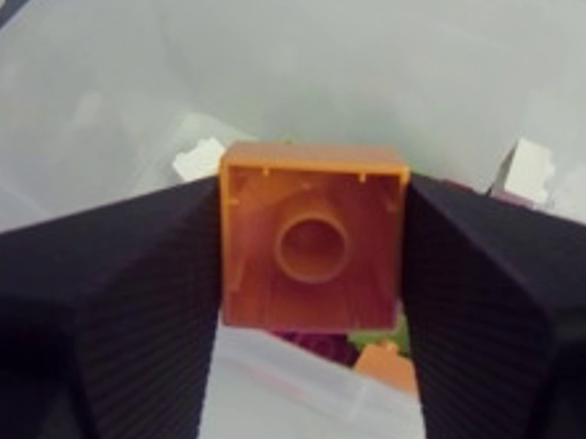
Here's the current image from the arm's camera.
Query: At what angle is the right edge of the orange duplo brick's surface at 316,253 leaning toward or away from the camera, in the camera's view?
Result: Toward the camera by 1°.
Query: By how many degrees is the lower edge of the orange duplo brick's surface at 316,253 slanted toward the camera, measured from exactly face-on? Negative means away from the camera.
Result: -22
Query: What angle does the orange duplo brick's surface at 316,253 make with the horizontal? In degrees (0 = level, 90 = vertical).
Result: 44°.
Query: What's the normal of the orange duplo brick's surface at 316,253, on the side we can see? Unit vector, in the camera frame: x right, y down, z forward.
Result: x=-0.05, y=0.32, z=-0.95
